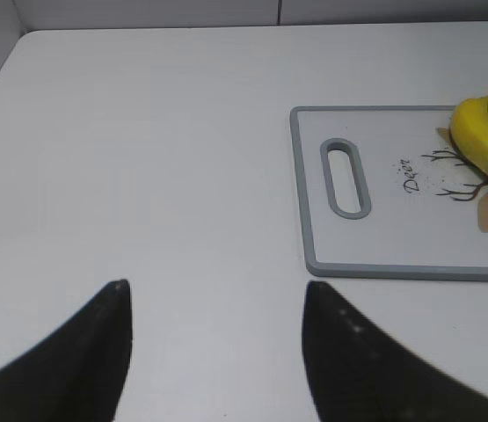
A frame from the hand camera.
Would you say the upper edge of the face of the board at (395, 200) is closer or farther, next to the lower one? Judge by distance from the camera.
farther
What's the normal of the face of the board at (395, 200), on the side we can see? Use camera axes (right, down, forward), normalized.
x=0.01, y=-0.62, z=-0.79
